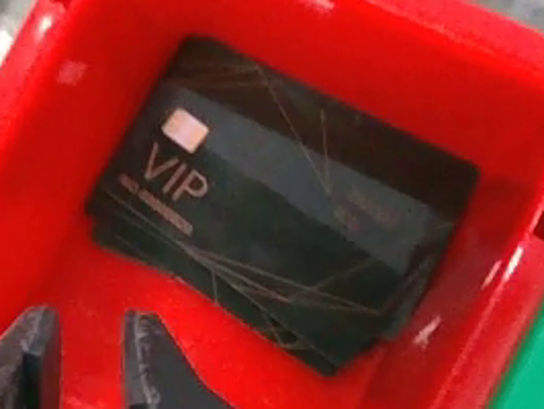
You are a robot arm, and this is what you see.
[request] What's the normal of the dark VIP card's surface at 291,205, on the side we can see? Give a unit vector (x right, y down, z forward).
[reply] (0.02, -0.14, -0.99)
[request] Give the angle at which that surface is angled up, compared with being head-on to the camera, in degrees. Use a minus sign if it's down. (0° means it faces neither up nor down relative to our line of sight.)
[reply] 8
